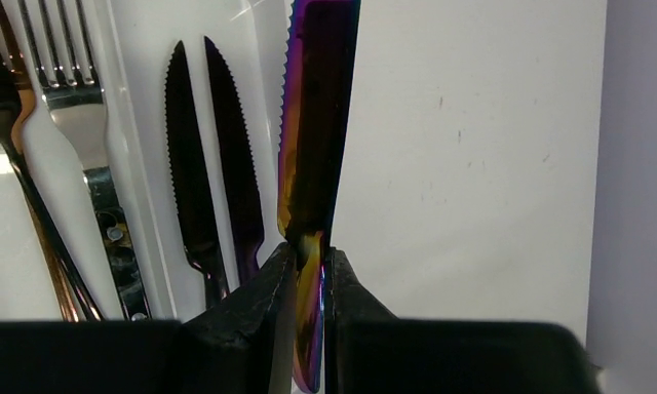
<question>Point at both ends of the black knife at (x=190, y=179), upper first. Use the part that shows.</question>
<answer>(x=167, y=42) and (x=212, y=306)</answer>
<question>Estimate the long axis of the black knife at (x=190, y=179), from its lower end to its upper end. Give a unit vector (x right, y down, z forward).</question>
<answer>x=-0.10, y=-0.98, z=-0.19</answer>
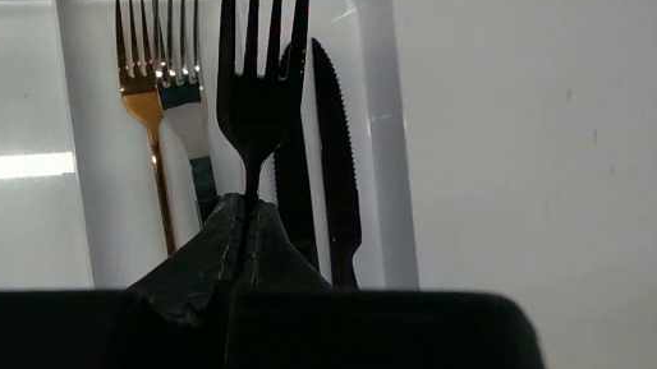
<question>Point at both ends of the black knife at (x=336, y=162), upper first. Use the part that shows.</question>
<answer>(x=323, y=37) and (x=350, y=288)</answer>
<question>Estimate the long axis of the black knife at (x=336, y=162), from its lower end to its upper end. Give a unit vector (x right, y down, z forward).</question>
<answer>x=-0.11, y=-0.99, z=-0.13</answer>
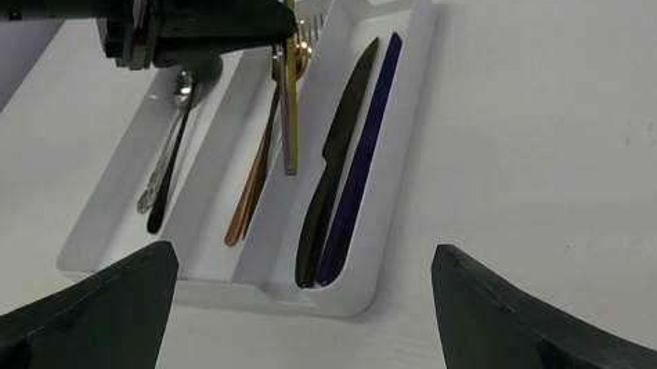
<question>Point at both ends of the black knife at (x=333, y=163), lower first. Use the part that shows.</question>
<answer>(x=298, y=287) and (x=369, y=36)</answer>
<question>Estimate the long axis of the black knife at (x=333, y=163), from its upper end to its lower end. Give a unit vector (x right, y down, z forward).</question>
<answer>x=-0.24, y=0.83, z=-0.50</answer>
